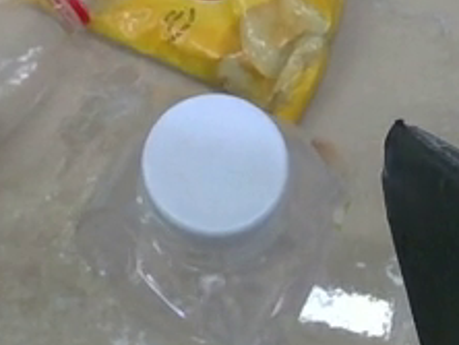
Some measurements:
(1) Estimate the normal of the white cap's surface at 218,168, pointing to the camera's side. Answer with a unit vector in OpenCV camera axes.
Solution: (0.04, -0.25, -0.97)
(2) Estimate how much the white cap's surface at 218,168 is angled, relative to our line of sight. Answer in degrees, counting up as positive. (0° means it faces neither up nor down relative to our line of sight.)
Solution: 15
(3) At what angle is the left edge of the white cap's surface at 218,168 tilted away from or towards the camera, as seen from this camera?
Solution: 1° towards
